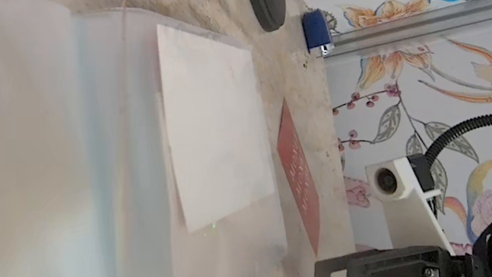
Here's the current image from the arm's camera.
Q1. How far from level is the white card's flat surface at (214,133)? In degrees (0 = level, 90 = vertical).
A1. 2°

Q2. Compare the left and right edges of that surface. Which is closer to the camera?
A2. the left edge

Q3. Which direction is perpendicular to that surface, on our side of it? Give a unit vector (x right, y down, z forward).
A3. x=0.94, y=-0.14, z=-0.32

